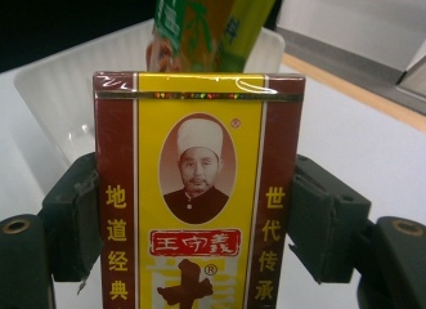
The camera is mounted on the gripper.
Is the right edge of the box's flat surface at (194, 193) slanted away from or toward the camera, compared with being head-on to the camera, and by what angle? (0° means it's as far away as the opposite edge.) away from the camera by 6 degrees
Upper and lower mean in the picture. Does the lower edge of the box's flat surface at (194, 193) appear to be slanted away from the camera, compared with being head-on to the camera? yes
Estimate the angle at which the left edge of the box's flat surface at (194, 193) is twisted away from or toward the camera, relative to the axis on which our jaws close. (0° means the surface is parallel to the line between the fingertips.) 0 degrees
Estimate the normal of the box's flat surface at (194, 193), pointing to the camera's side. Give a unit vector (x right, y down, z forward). (0.17, 0.21, -0.96)
